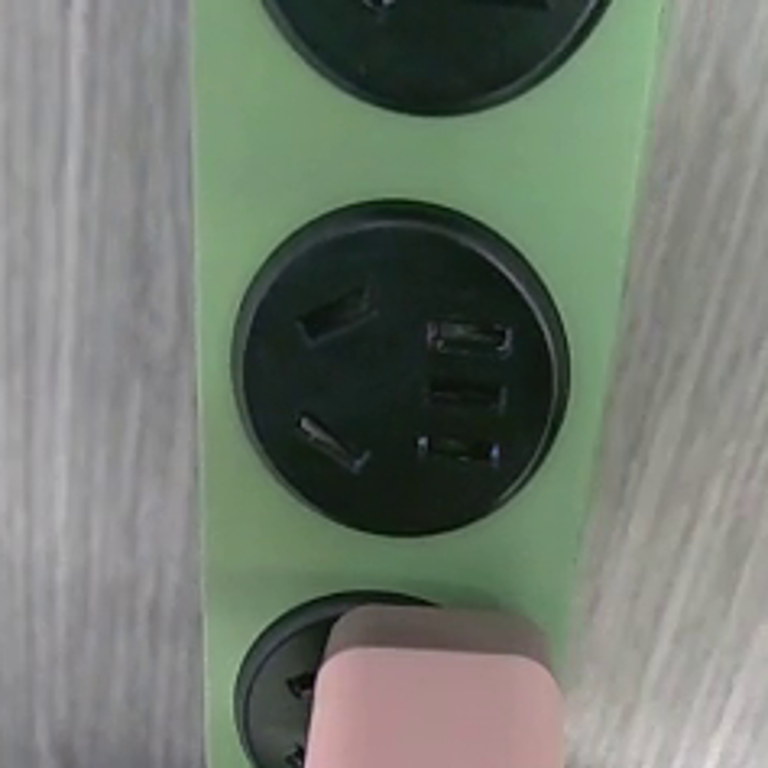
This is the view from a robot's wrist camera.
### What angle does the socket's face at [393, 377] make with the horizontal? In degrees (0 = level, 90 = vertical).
5°.

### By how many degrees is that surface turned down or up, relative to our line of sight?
19° down.

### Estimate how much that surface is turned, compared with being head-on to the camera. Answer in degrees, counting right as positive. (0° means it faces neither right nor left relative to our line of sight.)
-7

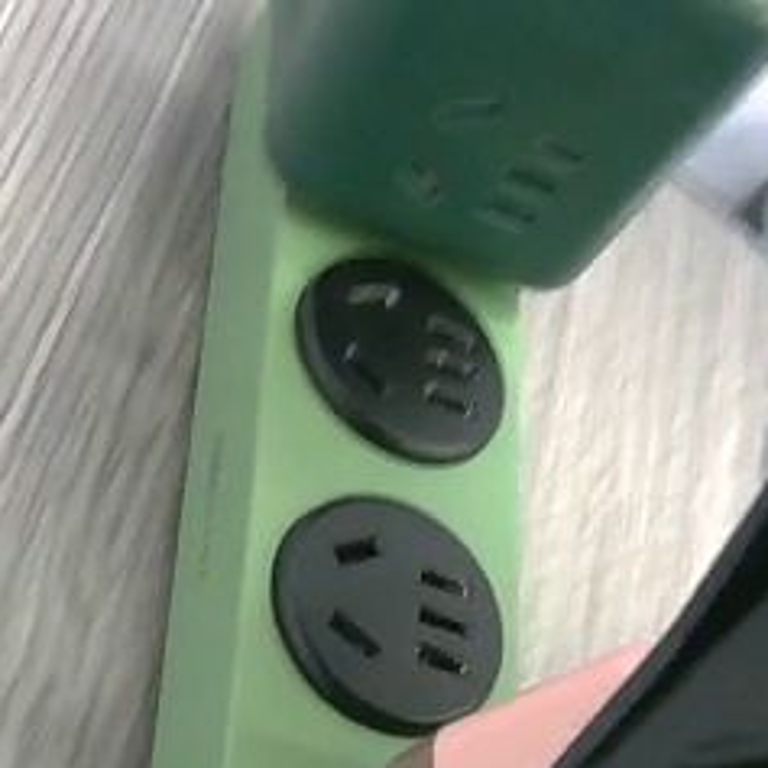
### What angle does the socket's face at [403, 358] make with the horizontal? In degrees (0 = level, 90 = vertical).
3°.

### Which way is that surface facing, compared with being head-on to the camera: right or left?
Right.

